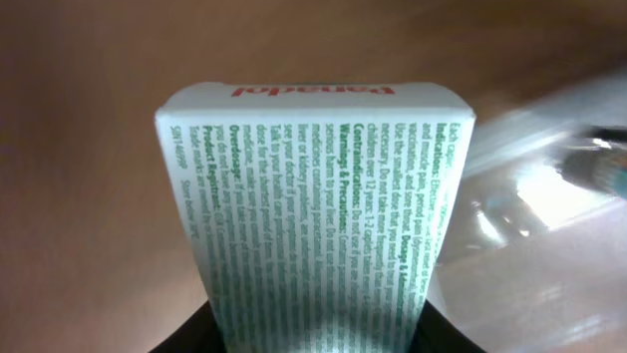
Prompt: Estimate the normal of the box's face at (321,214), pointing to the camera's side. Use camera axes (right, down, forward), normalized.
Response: x=-0.03, y=0.41, z=-0.91

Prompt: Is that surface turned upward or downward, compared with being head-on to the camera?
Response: Down

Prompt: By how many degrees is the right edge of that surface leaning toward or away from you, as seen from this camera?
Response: 0 degrees

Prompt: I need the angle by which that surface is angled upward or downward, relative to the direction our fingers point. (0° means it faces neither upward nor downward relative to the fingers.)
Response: 2 degrees up

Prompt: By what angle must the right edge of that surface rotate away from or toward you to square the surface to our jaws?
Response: 0 degrees

